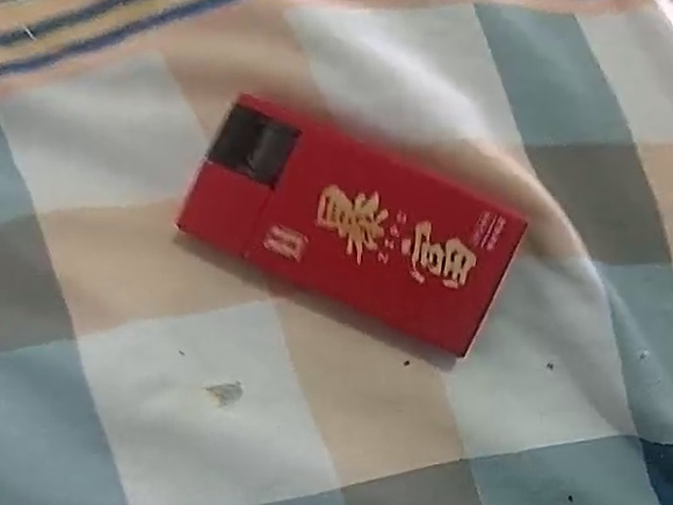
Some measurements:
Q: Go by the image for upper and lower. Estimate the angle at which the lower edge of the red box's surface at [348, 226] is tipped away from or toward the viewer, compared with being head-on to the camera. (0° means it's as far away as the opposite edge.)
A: 6 degrees toward the viewer
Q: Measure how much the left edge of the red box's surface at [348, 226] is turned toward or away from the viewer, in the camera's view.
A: 2 degrees away from the viewer
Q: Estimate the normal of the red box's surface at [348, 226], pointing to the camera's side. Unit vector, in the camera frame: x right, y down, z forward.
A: (-0.06, -0.07, -1.00)
